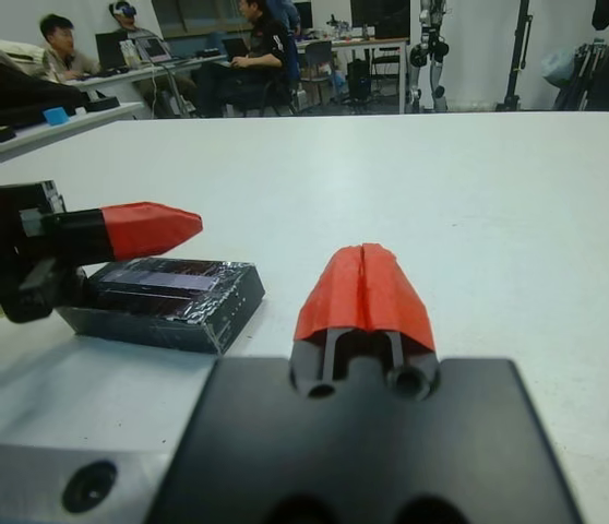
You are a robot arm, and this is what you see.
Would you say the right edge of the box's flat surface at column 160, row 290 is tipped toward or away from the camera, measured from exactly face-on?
Toward

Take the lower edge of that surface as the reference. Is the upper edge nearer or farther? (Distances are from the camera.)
Farther

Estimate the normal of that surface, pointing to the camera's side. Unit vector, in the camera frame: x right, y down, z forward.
x=-0.19, y=-0.79, z=-0.58

